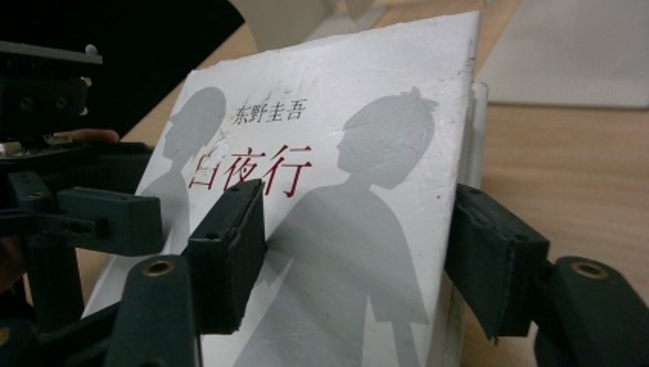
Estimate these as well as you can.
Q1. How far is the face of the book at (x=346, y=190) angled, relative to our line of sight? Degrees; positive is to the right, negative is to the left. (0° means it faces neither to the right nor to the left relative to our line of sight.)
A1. -26

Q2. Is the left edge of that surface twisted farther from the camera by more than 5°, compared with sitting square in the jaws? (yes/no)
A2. yes

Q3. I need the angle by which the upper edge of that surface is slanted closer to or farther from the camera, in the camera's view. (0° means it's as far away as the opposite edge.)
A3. farther by 23°

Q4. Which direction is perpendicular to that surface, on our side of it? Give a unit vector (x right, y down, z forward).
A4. x=-0.47, y=-0.37, z=-0.80

